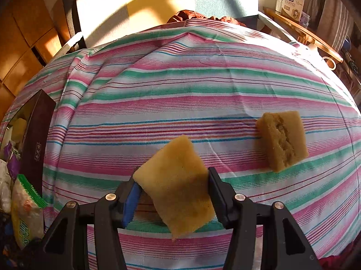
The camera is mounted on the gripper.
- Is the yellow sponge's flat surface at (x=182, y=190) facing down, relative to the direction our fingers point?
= No
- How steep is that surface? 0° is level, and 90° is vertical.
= 15 degrees
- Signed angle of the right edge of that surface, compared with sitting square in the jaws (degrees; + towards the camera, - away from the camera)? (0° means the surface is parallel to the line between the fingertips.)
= -4
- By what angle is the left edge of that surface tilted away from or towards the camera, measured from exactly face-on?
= 7 degrees towards the camera
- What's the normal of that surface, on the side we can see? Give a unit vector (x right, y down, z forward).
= x=0.11, y=-0.23, z=-0.97
